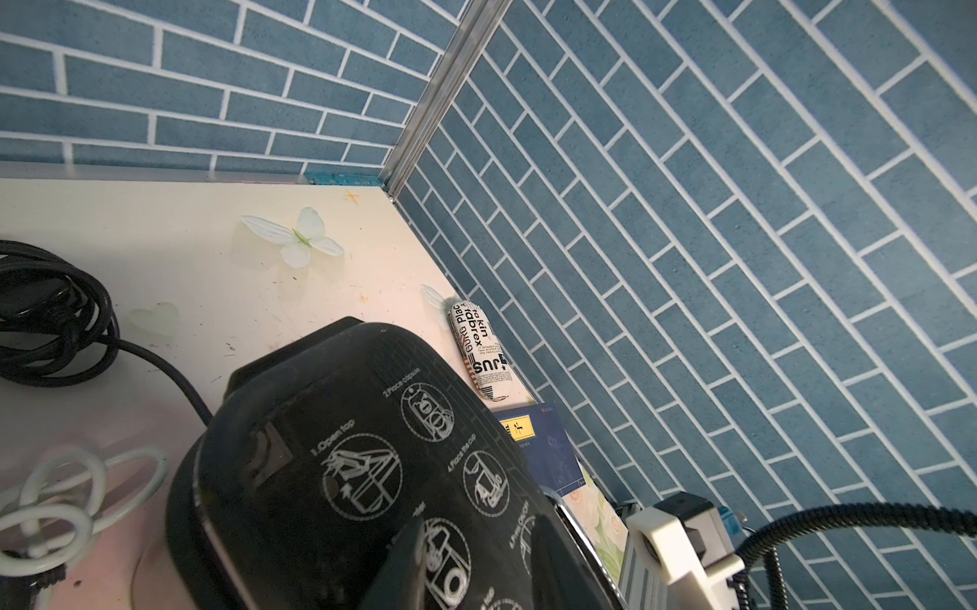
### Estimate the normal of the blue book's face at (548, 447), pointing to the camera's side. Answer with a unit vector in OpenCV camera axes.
(0.63, -0.55, -0.55)

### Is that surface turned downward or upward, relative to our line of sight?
upward

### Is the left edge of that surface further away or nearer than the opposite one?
nearer

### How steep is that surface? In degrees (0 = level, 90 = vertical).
1 degree

